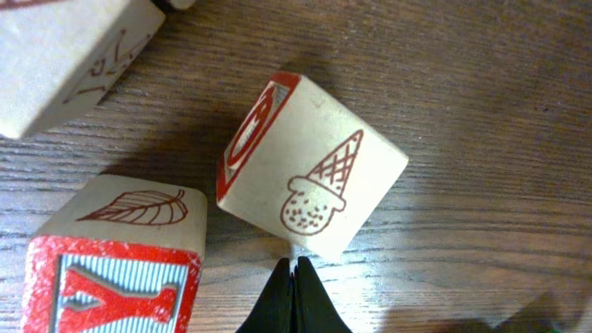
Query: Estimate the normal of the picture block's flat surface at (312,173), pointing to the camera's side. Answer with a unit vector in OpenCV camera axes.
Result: x=0.23, y=0.32, z=-0.92
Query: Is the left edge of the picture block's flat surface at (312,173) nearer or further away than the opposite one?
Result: Nearer.
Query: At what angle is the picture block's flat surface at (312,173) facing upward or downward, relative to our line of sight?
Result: Downward by 21 degrees.
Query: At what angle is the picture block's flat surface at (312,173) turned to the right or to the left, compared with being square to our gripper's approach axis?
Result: To the right by 14 degrees.
